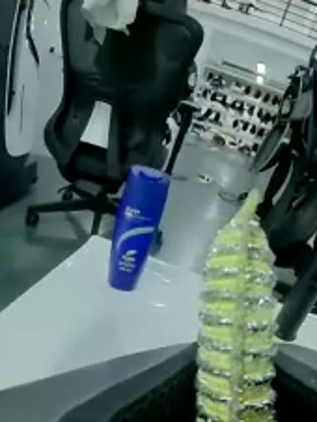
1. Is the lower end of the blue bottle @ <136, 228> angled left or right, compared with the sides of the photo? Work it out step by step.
Ends: lower <121, 290>; upper <153, 169>
Result: left
